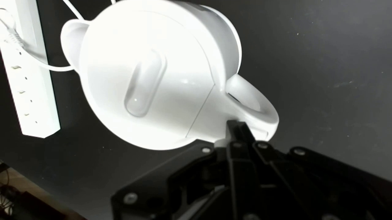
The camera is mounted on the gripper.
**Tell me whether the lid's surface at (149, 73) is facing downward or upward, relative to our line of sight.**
Downward.

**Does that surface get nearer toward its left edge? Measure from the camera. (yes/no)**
No.

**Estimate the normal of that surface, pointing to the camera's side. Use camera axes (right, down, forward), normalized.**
(-0.11, 0.30, -0.95)

